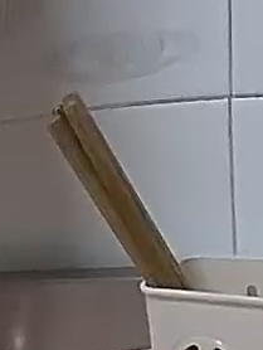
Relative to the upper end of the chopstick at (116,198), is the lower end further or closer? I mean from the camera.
further
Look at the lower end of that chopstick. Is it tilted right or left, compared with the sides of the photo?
right
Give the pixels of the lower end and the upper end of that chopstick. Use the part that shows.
(176,295) and (57,102)
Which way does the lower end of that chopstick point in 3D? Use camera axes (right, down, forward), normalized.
(0.51, 0.84, 0.21)
